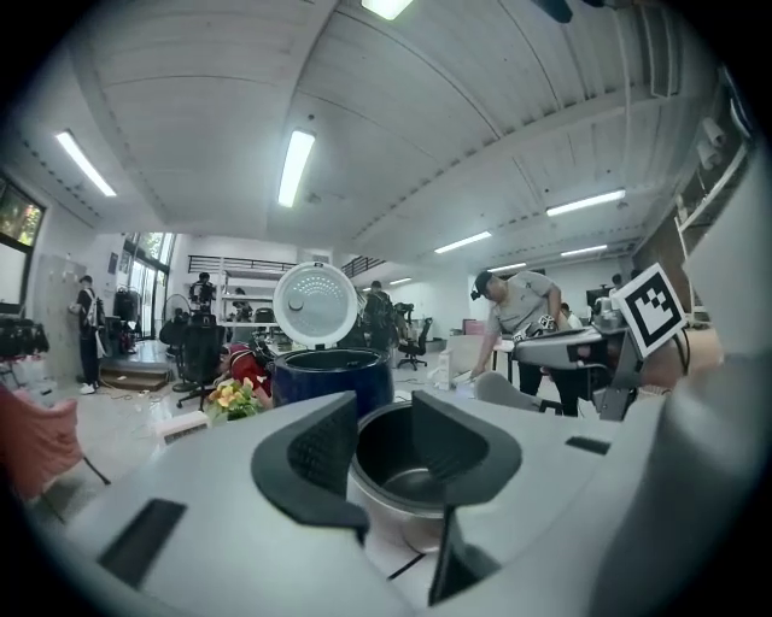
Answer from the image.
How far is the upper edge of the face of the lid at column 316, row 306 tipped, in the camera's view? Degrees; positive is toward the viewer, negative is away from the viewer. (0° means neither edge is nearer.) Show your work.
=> Normal (right, down, forward): [0.59, -0.08, -0.80]
Result: -5
